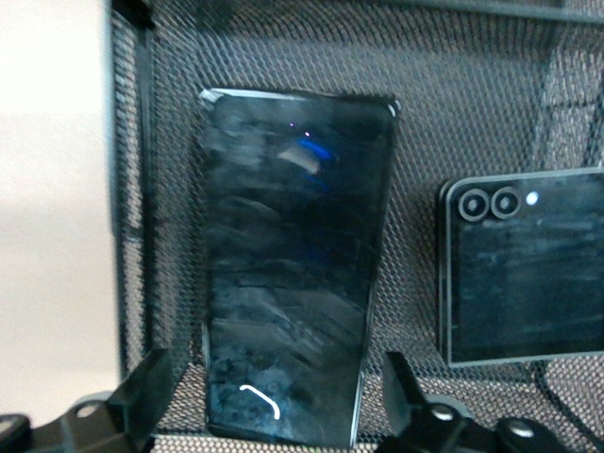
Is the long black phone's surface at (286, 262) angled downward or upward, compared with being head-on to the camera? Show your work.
Normal (right, down, forward): x=-0.05, y=0.20, z=-0.98
Result: Downward
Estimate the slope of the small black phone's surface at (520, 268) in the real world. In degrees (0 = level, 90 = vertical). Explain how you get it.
Normal (right, down, forward): x=-0.02, y=0.20, z=-0.98
Up: x=0.00, y=0.19, z=-0.98
Result: 1 deg
